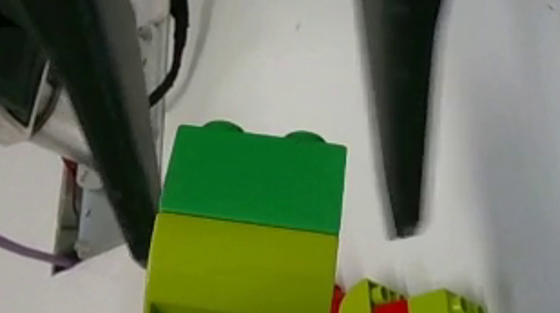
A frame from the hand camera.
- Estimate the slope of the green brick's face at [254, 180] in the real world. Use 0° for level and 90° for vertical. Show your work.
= Normal (right, down, forward): (0.06, -0.56, -0.83)
Up: (-0.64, -0.38, -0.66)
Result: 44 degrees
